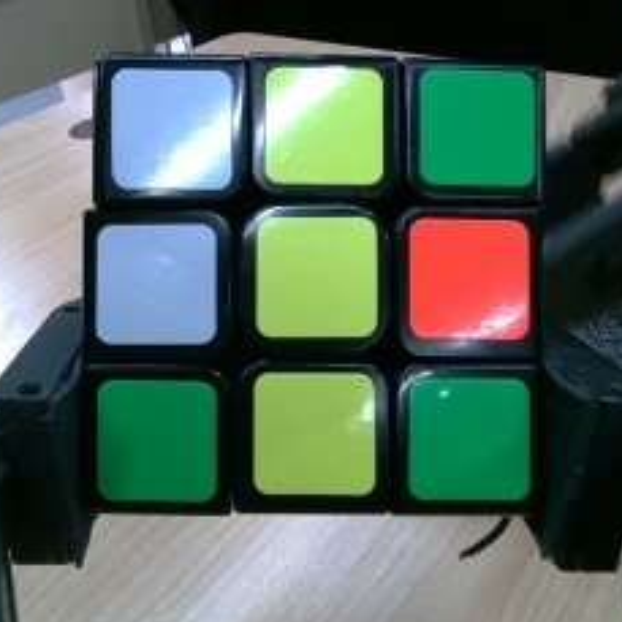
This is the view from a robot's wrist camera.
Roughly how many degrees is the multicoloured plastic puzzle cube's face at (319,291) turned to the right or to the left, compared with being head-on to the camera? 8° right.
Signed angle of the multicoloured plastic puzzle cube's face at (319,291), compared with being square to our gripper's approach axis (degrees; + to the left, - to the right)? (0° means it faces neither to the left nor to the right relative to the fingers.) 1
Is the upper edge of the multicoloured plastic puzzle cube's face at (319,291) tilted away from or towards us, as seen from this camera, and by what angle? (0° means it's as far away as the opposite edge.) 6° away.
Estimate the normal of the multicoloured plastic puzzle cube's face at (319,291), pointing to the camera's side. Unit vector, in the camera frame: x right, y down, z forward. (0.12, -0.06, -0.99)
